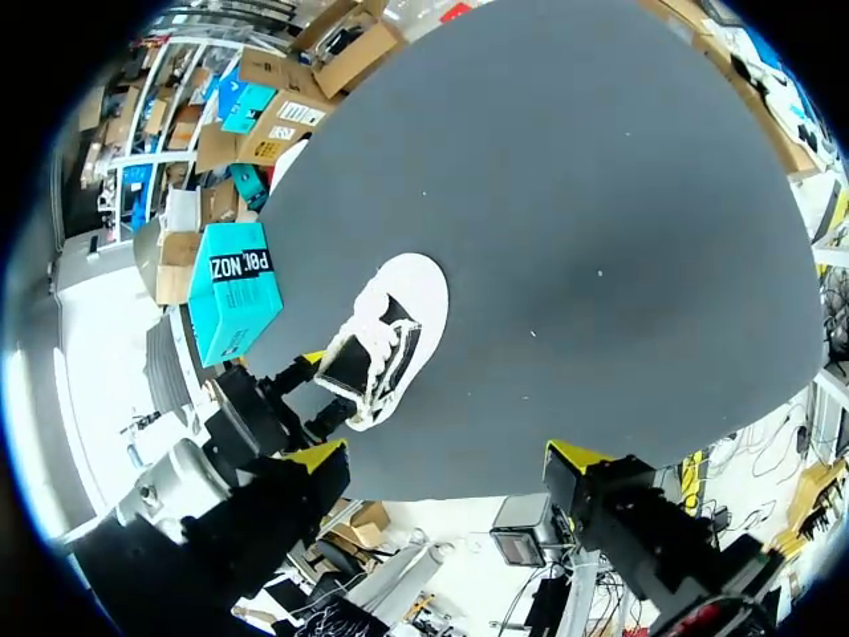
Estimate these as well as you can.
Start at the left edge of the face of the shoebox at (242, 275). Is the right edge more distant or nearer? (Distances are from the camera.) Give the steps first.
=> Normal (right, down, forward): [0.77, -0.36, -0.53]
Result: More distant
